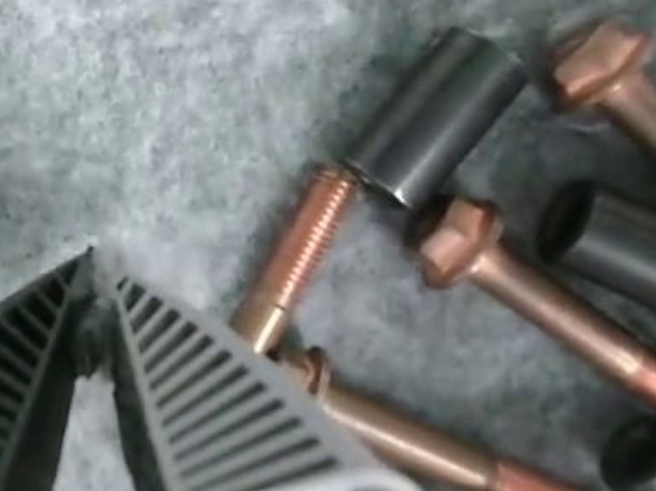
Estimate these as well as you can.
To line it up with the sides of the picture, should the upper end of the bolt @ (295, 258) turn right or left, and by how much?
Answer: Turn it left by 28°
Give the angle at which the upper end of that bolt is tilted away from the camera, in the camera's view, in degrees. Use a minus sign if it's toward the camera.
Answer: 4
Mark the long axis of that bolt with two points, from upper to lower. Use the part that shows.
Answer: (343, 170) and (248, 346)
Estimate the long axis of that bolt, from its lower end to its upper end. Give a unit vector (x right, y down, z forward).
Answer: x=0.47, y=-0.88, z=0.10
